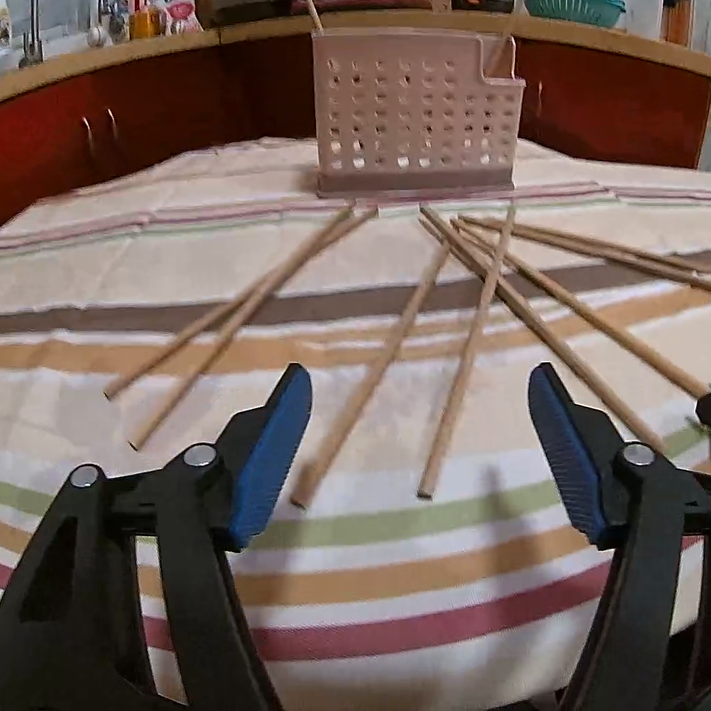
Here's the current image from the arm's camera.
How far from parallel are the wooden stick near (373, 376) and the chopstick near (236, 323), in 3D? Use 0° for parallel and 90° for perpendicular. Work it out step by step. Ends: upper (450, 244); lower (296, 505)
Axis, lower to upper (right, down, forward): [0.43, -0.65, 0.62]
Other ends: upper (350, 204); lower (133, 448)
Other axis, lower to upper: [0.37, -0.67, 0.64]
Result: 4 deg
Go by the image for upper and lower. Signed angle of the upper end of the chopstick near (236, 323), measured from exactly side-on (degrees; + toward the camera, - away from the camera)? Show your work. Ends: upper (350, 204); lower (133, 448)
Axis, lower to upper (right, down, forward): [0.37, -0.67, 0.64]
Result: -40
